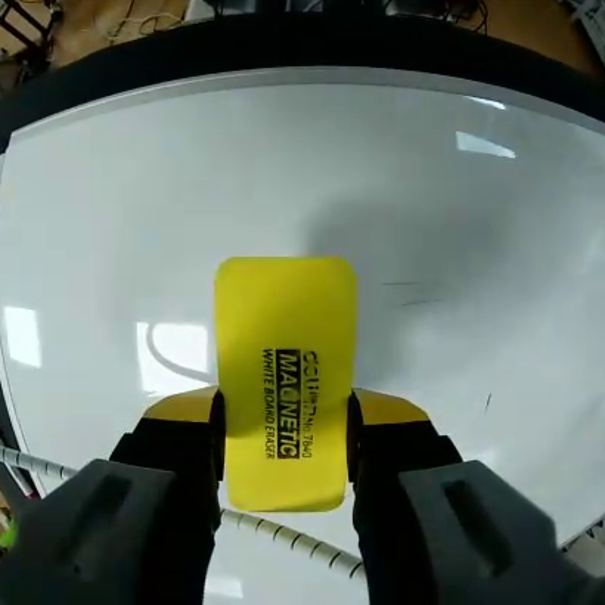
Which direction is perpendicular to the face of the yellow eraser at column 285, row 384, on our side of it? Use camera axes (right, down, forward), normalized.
(0.03, 0.07, -1.00)

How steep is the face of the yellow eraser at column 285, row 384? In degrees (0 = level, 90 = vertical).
3 degrees

